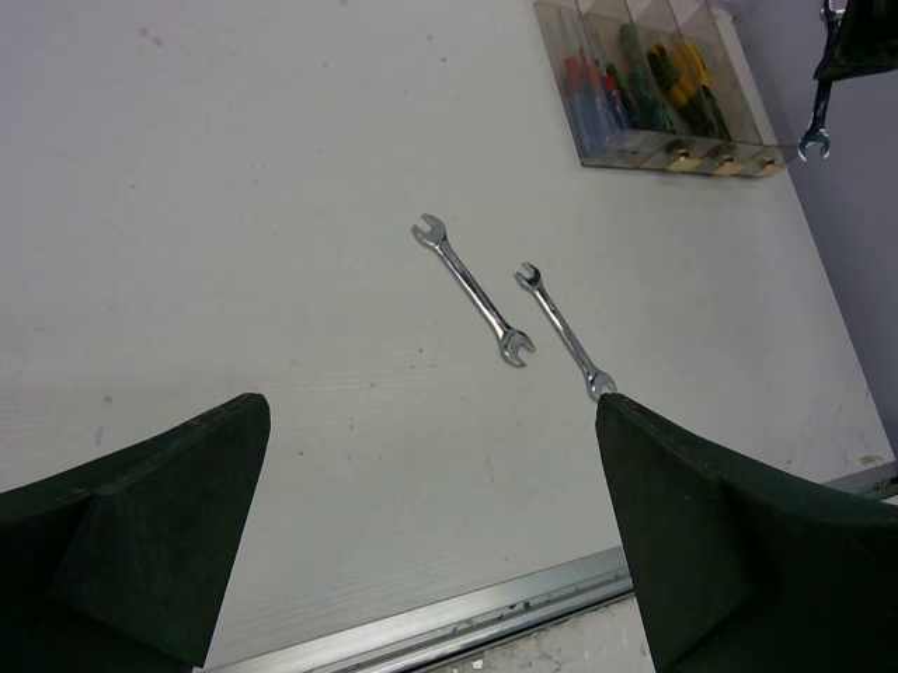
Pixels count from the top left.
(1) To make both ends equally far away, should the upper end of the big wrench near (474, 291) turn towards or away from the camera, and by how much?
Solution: turn it towards the camera by 3°
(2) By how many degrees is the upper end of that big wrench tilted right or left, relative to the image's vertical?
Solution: left by 36°
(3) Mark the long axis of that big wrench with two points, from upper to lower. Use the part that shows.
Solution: (421, 216) and (527, 364)
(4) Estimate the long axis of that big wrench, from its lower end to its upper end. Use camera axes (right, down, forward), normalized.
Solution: (-0.58, -0.81, 0.02)
